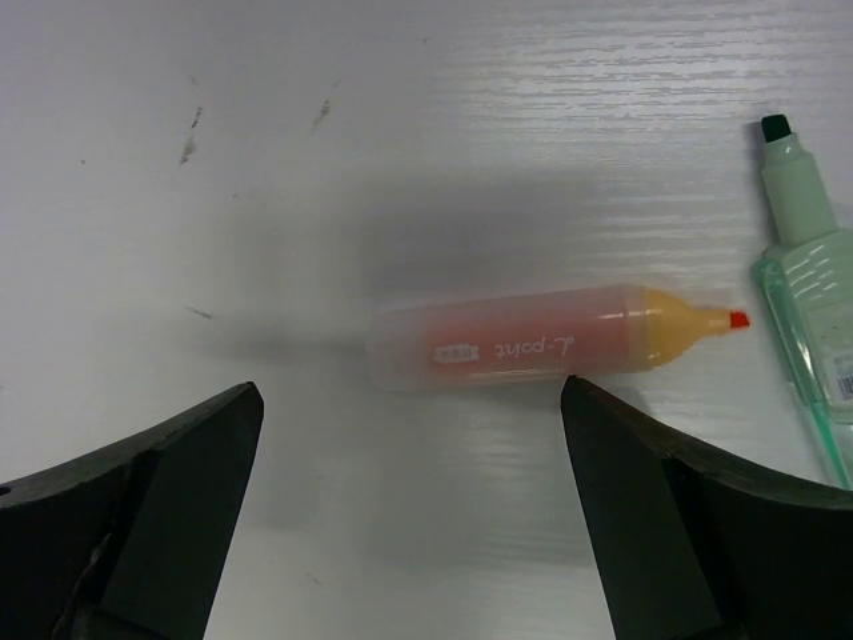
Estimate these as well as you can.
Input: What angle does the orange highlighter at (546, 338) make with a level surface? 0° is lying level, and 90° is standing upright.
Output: 1°.
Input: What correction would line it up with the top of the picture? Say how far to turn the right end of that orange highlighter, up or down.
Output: Turn it down by 6°.
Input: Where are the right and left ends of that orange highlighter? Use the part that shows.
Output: (749, 315) and (368, 358)
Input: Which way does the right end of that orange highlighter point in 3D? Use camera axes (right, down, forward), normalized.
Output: x=0.96, y=-0.12, z=-0.24
